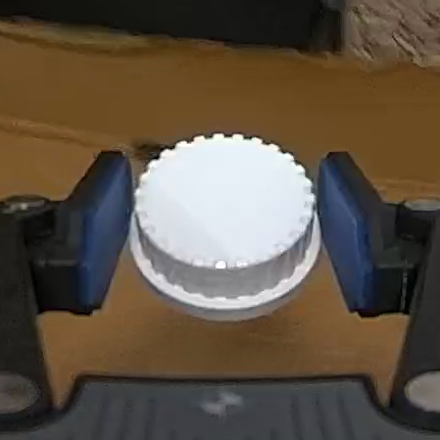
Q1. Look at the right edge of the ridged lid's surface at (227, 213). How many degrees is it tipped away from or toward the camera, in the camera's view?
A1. 2° toward

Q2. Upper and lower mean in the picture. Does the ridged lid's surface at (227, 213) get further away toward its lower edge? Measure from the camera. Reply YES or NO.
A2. NO

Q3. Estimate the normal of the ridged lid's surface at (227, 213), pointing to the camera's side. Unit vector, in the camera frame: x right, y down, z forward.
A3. [-0.03, -0.57, -0.82]

